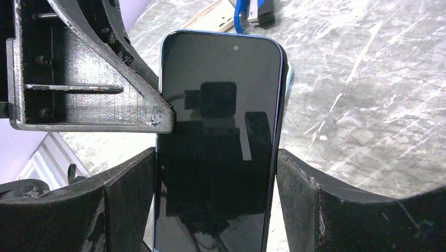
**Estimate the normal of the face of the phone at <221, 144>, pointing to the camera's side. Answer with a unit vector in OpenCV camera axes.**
(0.00, 0.12, -0.99)

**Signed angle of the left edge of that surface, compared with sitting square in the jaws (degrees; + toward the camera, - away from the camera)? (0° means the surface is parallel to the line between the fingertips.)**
1

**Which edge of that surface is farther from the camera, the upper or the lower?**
lower

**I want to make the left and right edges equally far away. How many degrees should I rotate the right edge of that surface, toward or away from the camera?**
turn it away from the camera by 1°

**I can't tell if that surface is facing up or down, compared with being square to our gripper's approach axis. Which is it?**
up

